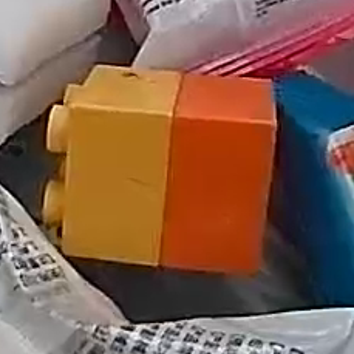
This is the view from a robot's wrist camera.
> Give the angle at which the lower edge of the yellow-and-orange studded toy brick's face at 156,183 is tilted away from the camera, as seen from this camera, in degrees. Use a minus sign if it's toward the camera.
18
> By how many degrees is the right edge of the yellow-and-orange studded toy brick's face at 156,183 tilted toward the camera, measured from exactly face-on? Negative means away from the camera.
4
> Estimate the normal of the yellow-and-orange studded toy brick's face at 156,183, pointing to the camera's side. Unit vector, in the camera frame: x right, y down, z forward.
[-0.04, 0.31, -0.95]
